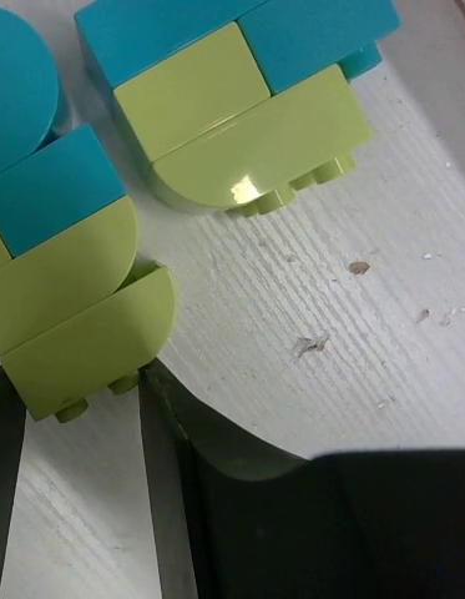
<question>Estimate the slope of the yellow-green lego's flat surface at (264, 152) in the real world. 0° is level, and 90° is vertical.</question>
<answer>1°</answer>
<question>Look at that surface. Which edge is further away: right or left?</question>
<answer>right</answer>
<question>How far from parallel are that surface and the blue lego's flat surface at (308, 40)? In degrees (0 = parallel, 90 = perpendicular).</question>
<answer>0°</answer>
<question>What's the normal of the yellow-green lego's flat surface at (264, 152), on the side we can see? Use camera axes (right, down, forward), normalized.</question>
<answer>(0.20, 0.14, -0.97)</answer>
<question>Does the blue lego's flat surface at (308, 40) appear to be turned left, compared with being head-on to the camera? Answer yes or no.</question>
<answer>no</answer>
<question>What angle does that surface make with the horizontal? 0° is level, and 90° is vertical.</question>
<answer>1°</answer>
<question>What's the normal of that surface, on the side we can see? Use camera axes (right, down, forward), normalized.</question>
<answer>(0.19, 0.13, -0.97)</answer>
